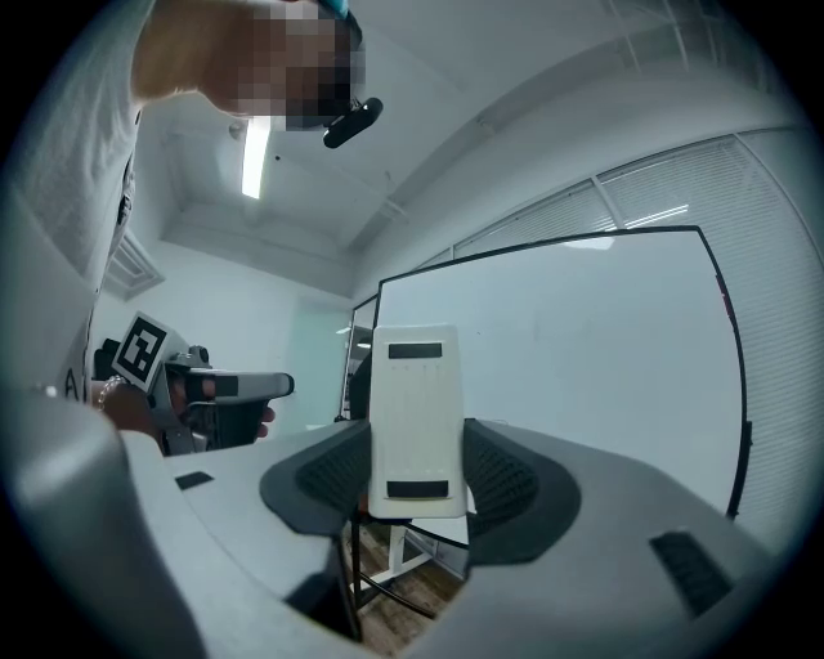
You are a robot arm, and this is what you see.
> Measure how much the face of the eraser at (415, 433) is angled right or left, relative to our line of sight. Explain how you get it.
Normal (right, down, forward): (-0.15, -0.38, -0.91)
Result: 8° left.
